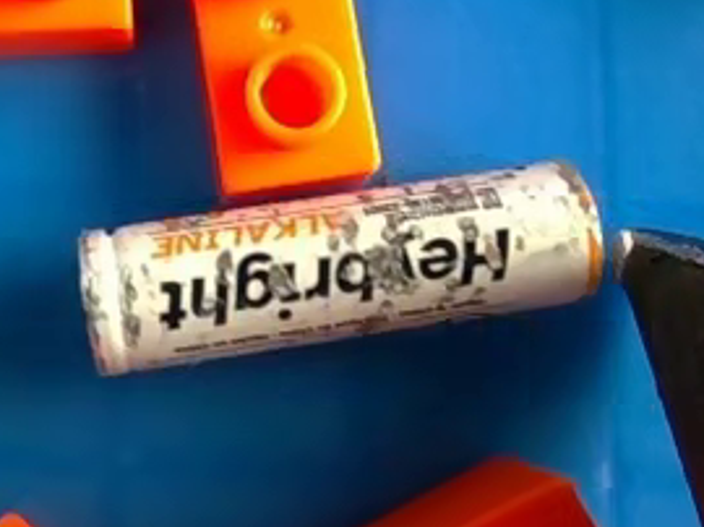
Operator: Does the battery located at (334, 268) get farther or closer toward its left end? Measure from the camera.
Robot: Closer
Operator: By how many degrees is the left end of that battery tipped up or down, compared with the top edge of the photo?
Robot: Down by 9 deg
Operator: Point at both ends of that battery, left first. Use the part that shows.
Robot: (84, 309) and (600, 224)
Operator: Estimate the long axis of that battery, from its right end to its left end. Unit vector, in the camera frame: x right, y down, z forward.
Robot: [-0.97, 0.16, -0.19]
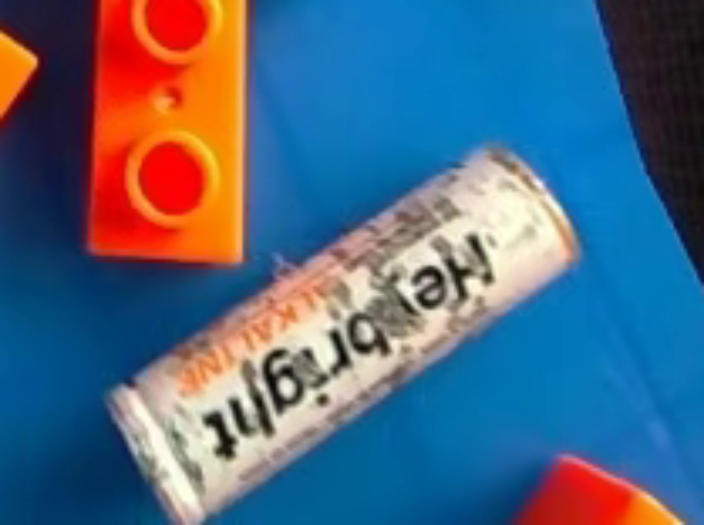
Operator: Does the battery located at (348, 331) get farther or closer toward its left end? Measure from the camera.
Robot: Closer
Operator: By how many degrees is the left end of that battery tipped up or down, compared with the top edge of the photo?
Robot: Down by 34 deg
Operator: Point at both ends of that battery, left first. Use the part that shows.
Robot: (142, 467) and (551, 195)
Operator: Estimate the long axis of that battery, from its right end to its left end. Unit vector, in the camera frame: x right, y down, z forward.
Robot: [-0.82, 0.54, -0.19]
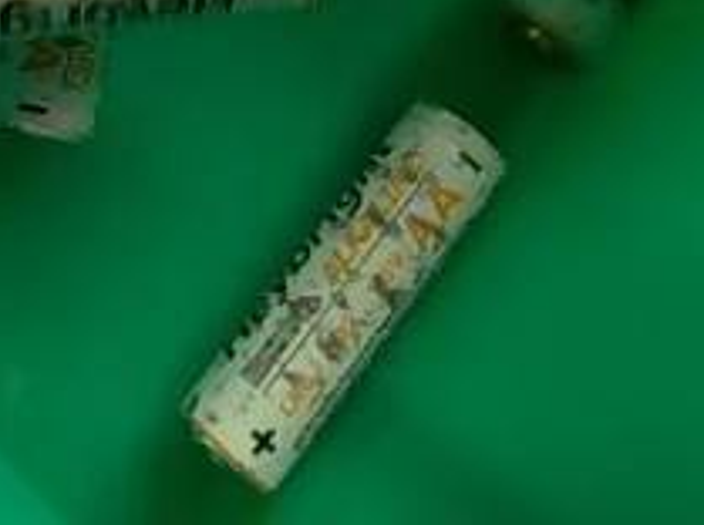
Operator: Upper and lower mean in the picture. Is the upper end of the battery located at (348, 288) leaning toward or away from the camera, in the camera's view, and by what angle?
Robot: Away from the camera by 6 deg
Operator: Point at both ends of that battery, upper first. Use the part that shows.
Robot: (467, 124) and (221, 461)
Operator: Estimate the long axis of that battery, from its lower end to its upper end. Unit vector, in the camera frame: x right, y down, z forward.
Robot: [0.61, -0.78, 0.12]
